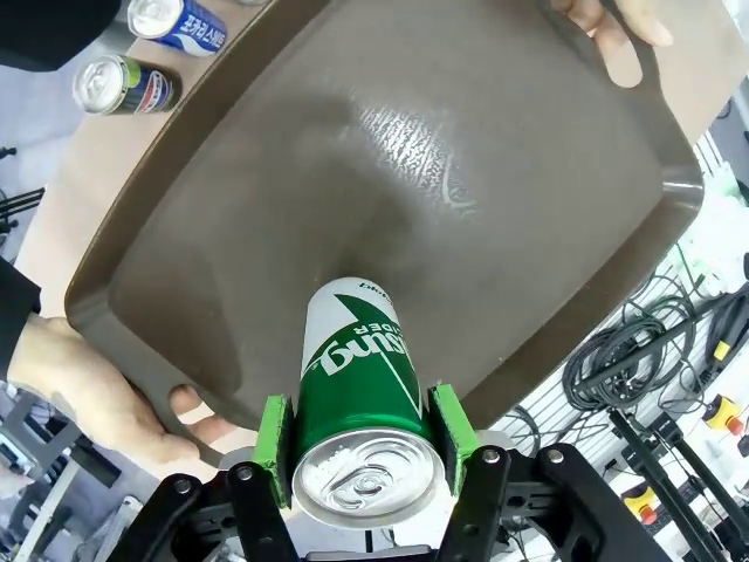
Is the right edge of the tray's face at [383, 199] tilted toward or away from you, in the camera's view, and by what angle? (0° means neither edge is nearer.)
6° away.
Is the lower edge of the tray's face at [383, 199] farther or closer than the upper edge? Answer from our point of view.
Farther.
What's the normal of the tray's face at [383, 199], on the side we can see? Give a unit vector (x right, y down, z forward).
(0.08, 0.39, -0.92)
